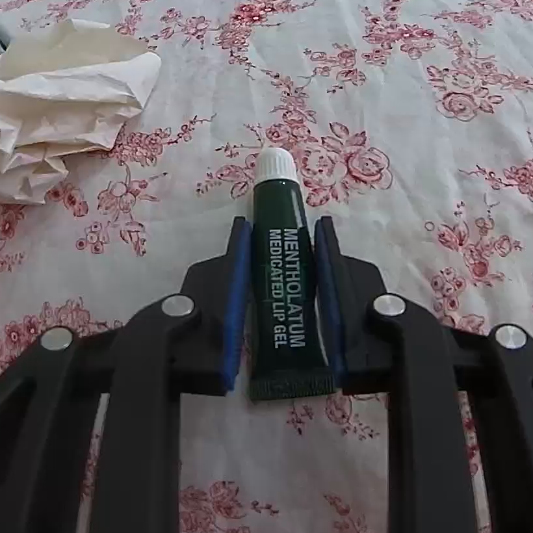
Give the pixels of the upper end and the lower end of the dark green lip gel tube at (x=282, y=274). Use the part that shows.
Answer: (x=274, y=148) and (x=291, y=399)
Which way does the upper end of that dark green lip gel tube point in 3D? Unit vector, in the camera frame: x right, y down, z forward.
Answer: (-0.04, -0.90, 0.44)
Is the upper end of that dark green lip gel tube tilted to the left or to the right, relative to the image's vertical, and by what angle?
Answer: Left by 4 degrees.
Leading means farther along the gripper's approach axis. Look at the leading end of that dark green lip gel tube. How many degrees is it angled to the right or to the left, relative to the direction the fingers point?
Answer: Left by 4 degrees.
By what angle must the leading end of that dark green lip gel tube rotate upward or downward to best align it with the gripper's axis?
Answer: Turn it down by 30 degrees.
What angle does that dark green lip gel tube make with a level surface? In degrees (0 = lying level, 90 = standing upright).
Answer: 5 degrees.
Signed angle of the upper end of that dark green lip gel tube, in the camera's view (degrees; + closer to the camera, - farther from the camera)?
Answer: -28
